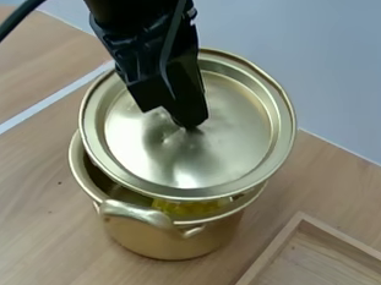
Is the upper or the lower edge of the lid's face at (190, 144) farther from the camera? Upper.
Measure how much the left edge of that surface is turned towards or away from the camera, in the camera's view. 3° towards.
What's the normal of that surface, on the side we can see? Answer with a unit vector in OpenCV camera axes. [0.04, -0.71, -0.71]
